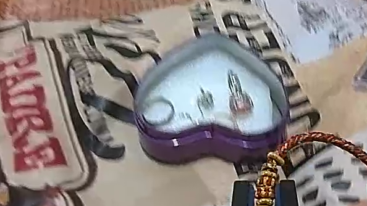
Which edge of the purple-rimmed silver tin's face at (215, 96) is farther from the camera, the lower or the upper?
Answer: Upper.
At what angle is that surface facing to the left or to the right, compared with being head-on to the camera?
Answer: 5° left.
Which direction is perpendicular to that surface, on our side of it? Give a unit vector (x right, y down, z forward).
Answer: (-0.12, -0.65, -0.75)
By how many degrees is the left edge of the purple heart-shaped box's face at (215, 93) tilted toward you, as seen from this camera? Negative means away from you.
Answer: -5
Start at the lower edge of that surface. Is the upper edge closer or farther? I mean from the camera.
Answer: Farther.
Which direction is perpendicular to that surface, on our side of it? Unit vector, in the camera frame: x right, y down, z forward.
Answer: (-0.12, -0.64, -0.75)
